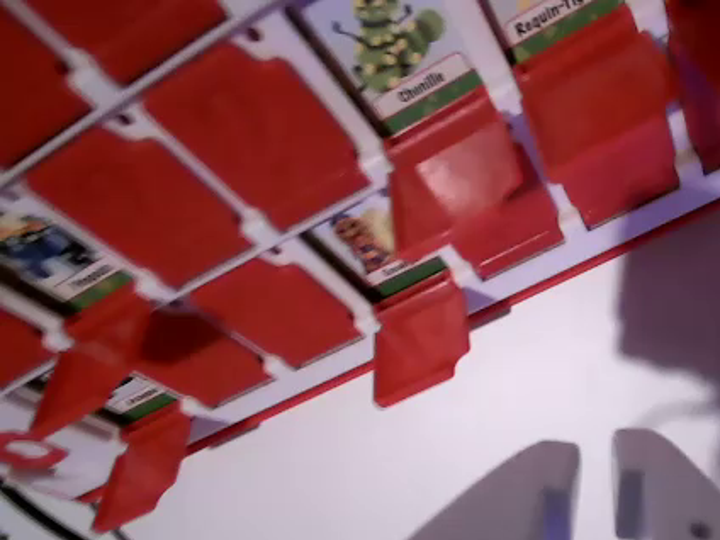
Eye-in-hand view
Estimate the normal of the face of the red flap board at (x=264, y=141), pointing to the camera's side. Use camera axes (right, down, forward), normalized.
x=0.02, y=0.63, z=-0.77
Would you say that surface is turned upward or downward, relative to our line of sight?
Downward.
